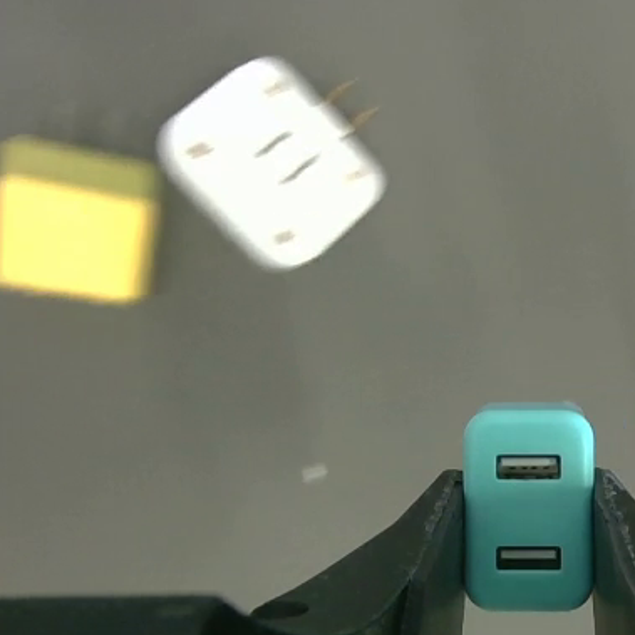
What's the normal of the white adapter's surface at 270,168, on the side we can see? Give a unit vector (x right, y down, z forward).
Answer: [0.16, -0.08, -0.98]
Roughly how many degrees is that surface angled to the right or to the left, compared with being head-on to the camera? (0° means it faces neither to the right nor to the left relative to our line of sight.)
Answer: 7 deg right.
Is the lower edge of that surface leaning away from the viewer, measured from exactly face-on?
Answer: No.
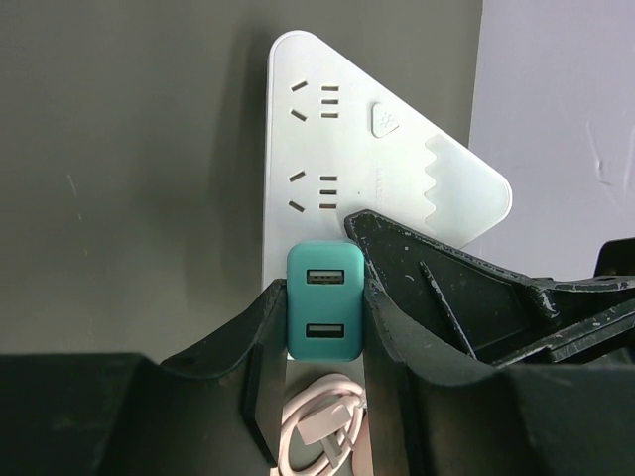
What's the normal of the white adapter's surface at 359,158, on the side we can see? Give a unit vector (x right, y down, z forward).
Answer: [0.01, 0.04, -1.00]
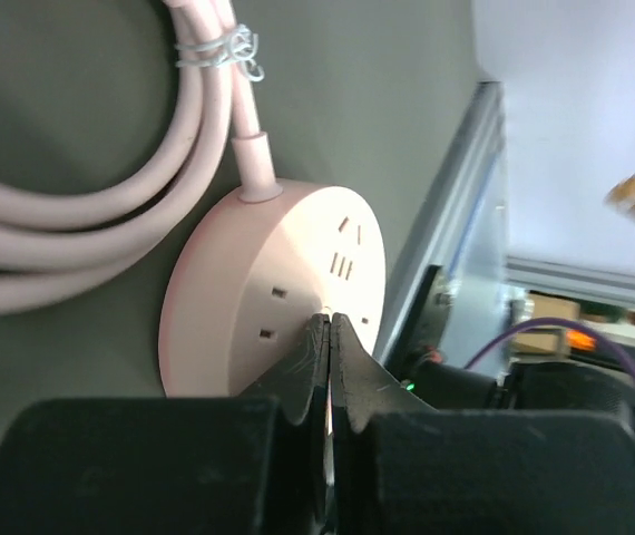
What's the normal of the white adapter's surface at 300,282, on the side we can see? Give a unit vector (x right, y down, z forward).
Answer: [0.82, 0.16, -0.55]
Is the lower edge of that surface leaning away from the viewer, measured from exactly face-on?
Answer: Yes.
